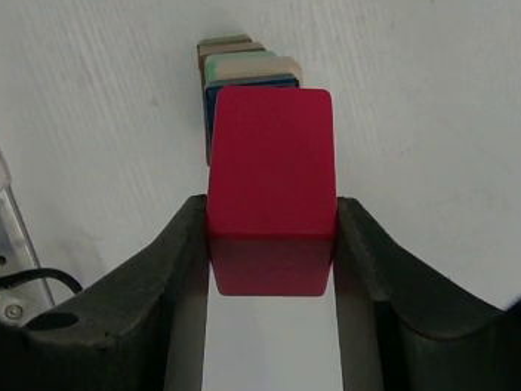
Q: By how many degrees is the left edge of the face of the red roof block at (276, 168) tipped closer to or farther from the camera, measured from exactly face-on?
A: 2 degrees closer
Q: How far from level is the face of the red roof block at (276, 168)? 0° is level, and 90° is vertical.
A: 42 degrees
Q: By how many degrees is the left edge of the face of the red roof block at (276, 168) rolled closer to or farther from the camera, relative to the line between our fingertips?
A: 2 degrees closer
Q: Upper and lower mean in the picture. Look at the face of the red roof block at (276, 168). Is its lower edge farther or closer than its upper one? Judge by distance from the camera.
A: Closer
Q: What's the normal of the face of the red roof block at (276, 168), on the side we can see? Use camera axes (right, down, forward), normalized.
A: (0.01, -0.38, -0.93)
